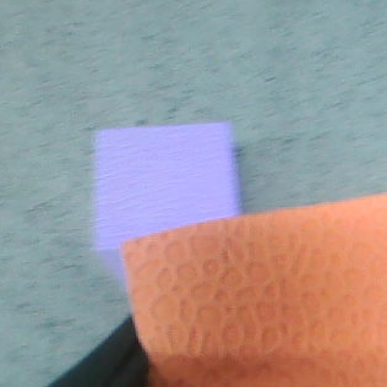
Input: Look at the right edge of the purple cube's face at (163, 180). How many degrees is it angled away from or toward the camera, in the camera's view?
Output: toward by 11°
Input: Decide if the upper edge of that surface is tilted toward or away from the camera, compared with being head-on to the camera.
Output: away
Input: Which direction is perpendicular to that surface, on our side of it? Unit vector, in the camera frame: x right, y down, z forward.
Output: [-0.13, -0.45, -0.88]
